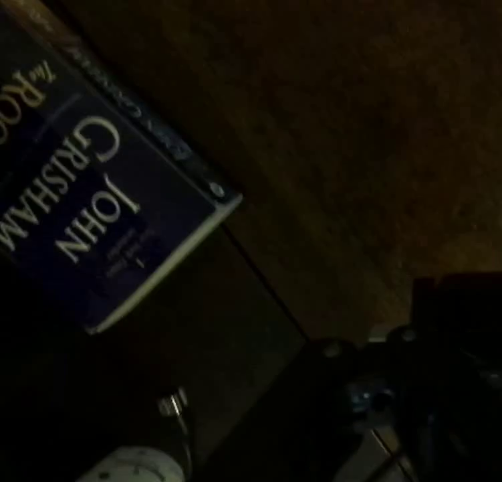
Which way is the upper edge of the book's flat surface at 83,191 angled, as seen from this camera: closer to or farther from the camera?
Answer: Closer
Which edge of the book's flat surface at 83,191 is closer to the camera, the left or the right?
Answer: Right
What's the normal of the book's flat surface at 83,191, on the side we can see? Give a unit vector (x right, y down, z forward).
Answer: (-0.33, 0.27, -0.90)
